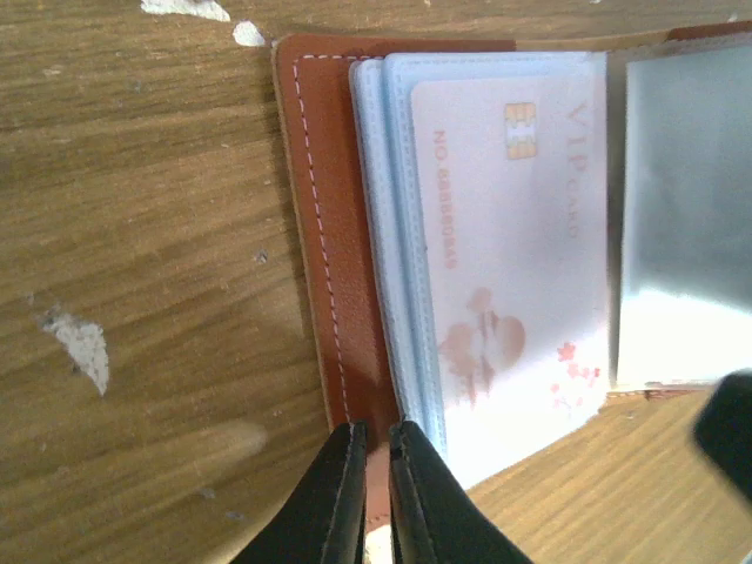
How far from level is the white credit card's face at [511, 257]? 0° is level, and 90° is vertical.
1°
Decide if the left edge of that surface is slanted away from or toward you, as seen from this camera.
Toward
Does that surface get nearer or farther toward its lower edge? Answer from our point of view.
Farther
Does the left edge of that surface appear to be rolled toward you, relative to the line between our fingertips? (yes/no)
Yes
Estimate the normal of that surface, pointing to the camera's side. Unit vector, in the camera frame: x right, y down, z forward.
(0.48, 0.16, -0.86)
